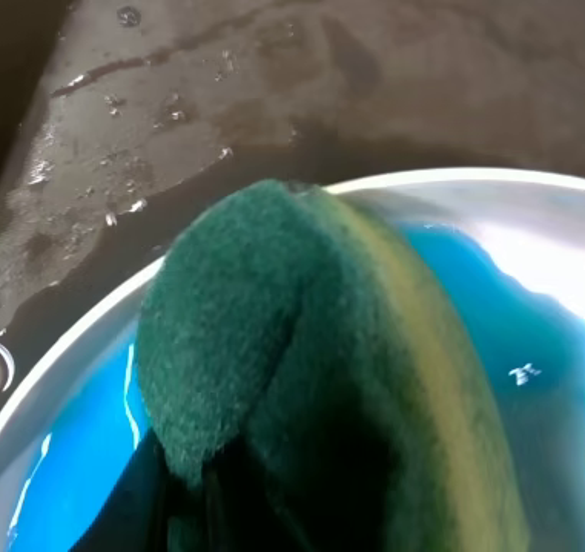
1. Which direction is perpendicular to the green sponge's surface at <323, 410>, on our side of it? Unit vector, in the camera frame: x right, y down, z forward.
[0.14, -0.04, -0.99]
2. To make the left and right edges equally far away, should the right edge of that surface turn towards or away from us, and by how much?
turn it towards us by 11°
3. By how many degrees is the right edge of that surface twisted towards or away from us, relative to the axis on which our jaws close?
towards us by 3°
